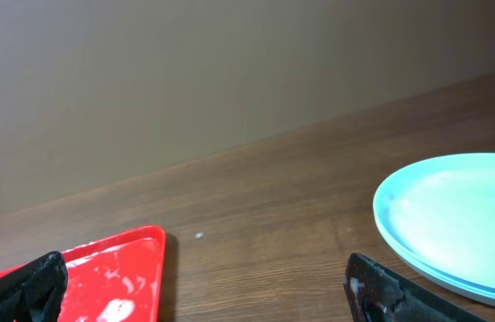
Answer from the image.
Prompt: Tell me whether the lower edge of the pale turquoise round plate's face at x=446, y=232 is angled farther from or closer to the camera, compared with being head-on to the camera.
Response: closer

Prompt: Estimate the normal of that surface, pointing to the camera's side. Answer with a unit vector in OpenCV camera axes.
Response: (-0.22, -0.85, -0.47)

